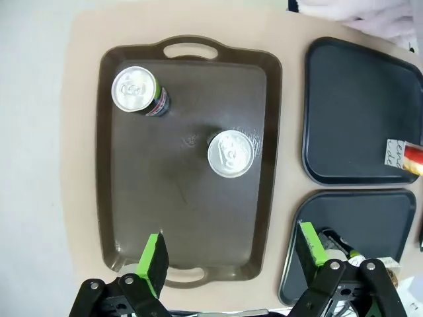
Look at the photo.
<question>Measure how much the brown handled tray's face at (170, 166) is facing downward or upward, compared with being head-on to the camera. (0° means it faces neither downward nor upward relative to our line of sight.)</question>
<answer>down by 10°</answer>
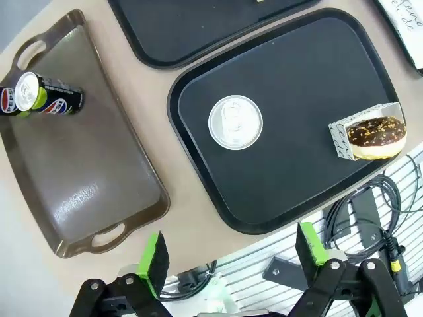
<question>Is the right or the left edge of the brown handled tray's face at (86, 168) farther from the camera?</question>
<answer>left</answer>
